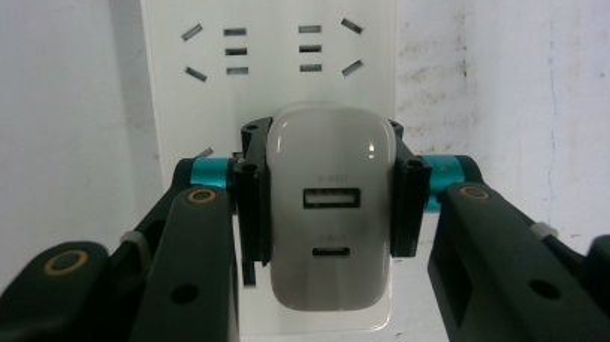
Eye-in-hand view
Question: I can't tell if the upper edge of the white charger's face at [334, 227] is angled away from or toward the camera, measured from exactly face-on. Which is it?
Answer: toward the camera

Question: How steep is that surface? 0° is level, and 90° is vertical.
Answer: 1°

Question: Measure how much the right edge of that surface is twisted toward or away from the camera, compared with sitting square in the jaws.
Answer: toward the camera by 1°

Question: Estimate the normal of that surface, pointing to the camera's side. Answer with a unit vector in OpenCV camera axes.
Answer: (0.03, 0.22, -0.97)

